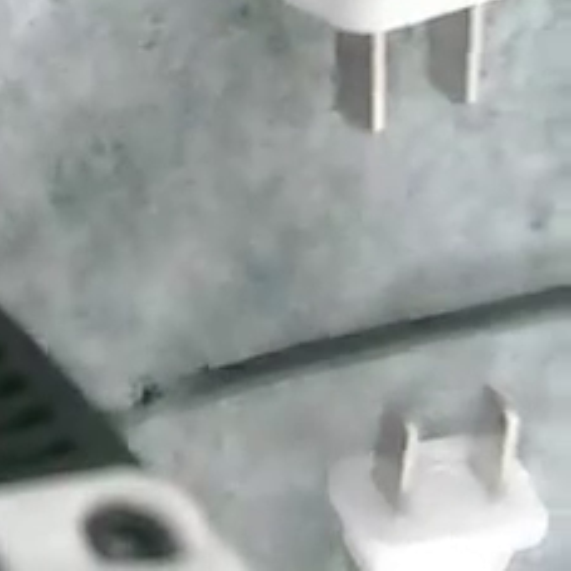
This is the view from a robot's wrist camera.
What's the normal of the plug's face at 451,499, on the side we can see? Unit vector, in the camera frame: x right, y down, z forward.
(0.07, -0.71, -0.70)
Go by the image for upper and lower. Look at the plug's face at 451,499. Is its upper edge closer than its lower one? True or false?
False.
